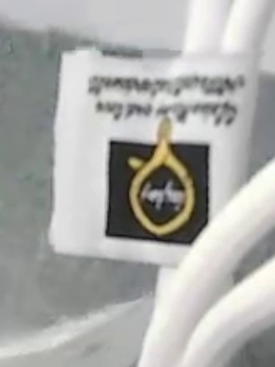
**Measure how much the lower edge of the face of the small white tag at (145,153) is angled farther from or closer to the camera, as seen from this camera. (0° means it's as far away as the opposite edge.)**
1° farther from the camera

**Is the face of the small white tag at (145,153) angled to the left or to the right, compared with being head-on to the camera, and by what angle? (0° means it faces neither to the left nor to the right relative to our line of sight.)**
21° to the left

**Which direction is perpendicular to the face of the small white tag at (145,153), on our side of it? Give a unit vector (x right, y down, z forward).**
[-0.36, 0.06, -0.93]

